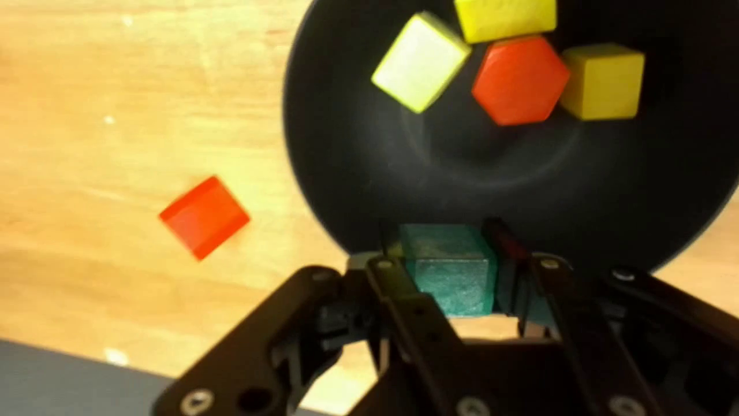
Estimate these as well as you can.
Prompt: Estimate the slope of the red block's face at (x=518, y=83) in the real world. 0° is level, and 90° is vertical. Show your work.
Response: Normal (right, down, forward): [-0.14, 0.54, -0.83]
Up: [-0.25, 0.50, -0.83]
Result: 7°

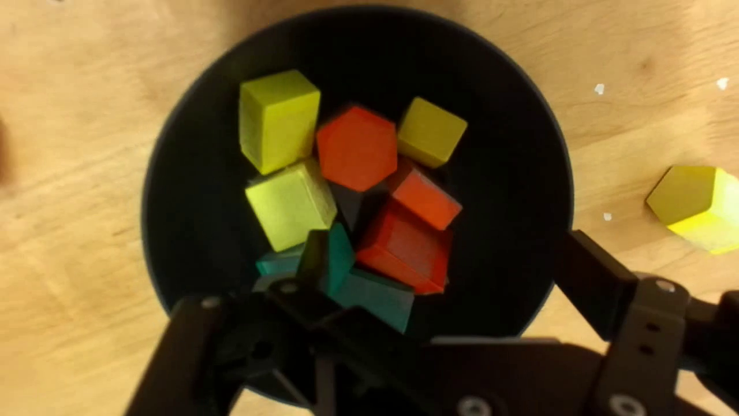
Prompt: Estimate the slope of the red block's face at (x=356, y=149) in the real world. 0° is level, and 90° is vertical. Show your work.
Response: Normal (right, down, forward): [0.13, 0.44, -0.89]
Up: [0.13, 0.35, -0.93]
Result: 6°

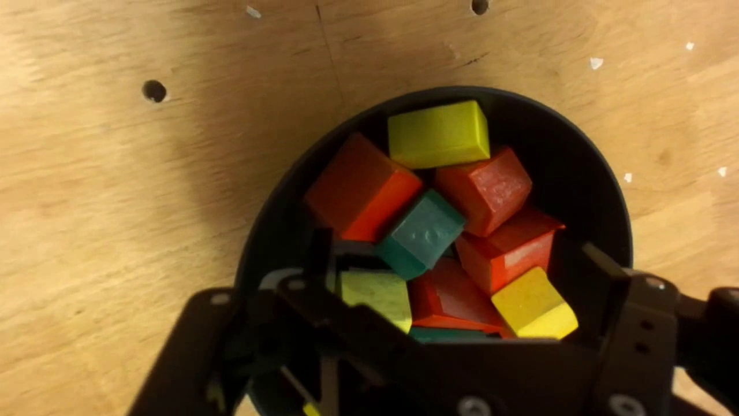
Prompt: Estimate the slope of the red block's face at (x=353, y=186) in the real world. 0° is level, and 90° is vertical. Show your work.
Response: Normal (right, down, forward): [-0.37, -0.07, -0.93]
Up: [0.23, 0.22, -0.95]
Result: 39°

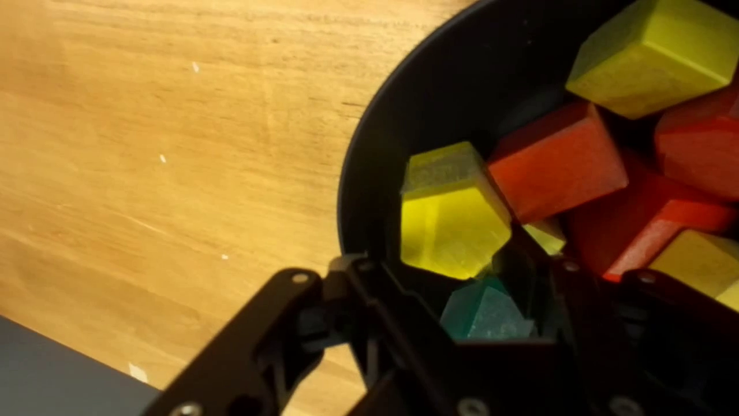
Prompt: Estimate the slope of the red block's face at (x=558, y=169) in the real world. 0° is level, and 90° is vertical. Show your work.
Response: Normal (right, down, forward): [-0.26, 0.46, -0.85]
Up: [-0.38, 0.46, -0.80]
Result: 8°

